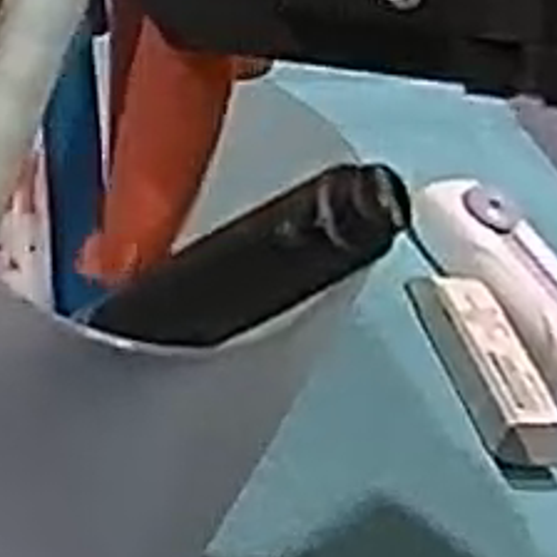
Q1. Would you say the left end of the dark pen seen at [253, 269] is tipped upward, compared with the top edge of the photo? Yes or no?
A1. no

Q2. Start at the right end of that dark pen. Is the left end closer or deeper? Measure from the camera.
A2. deeper

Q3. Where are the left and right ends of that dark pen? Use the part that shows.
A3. [98, 345] and [406, 190]

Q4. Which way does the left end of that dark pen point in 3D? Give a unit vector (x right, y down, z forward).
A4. x=-0.72, y=0.34, z=0.61

